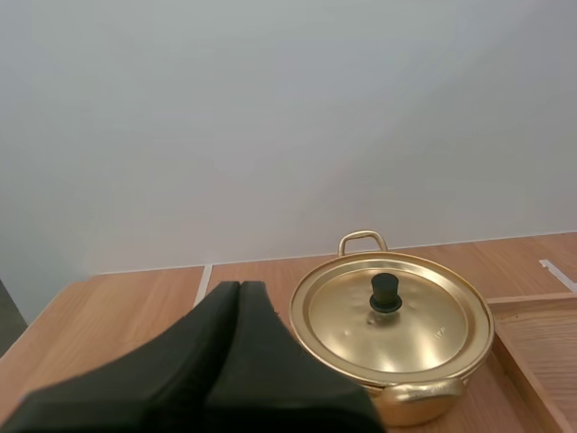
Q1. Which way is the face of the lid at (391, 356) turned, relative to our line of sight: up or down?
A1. up

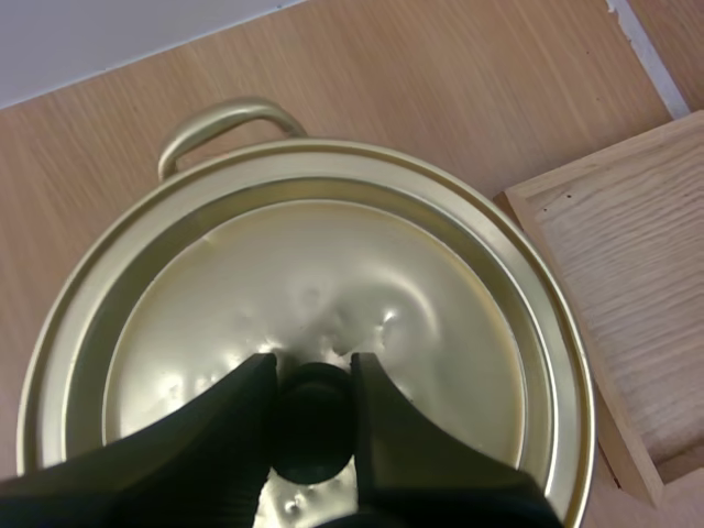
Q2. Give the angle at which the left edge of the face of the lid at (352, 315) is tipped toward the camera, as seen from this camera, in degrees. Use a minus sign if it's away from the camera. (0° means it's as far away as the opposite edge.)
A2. 3

